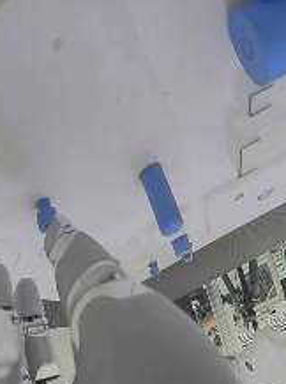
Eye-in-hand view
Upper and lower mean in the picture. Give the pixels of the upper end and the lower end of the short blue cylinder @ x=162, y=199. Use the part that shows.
x=147, y=166 and x=175, y=233
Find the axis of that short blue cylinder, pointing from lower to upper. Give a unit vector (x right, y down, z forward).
(-0.37, -0.77, 0.51)
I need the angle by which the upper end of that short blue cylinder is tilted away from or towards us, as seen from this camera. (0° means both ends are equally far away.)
28° away
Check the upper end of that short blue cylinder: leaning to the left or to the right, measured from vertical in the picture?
left
